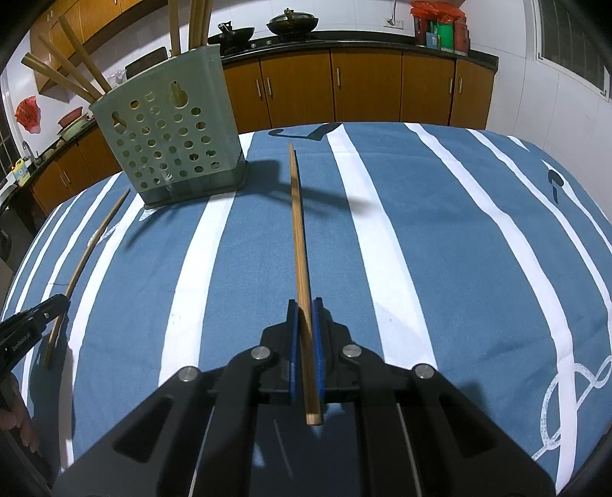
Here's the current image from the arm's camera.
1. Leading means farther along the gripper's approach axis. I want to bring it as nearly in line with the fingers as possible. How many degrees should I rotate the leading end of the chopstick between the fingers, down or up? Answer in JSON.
{"turn": "down", "degrees": 31}
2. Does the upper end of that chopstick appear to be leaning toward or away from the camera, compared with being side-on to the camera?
away
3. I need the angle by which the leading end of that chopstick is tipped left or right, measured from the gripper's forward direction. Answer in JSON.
{"direction": "left", "degrees": 4}
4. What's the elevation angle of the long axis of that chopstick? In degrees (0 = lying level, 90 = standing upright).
4°
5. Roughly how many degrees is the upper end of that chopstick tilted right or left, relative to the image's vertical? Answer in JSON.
{"direction": "left", "degrees": 4}
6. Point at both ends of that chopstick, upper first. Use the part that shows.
<292, 143> and <314, 425>
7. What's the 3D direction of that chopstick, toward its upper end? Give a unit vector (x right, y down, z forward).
x=-0.07, y=-0.71, z=0.70
